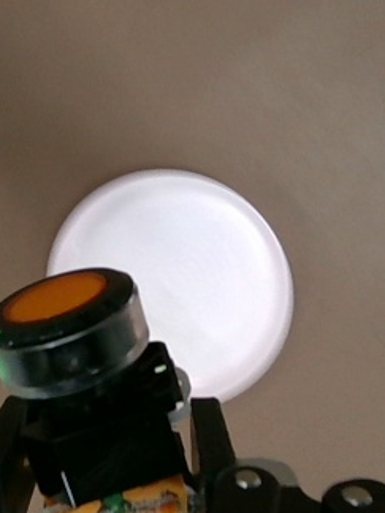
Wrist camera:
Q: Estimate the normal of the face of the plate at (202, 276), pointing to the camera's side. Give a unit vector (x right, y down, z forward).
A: (-0.08, 0.22, -0.97)
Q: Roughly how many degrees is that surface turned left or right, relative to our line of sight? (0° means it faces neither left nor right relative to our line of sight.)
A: 4 degrees left.
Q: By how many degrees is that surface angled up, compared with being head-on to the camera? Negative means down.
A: -15
